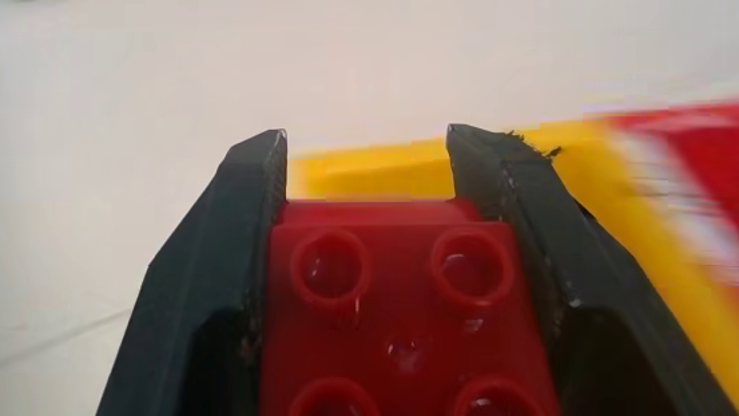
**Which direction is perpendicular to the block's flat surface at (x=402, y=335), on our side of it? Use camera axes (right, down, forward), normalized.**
[0.04, -0.26, -0.96]

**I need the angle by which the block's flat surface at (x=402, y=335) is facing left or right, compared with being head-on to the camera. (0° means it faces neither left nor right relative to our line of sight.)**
right by 6°

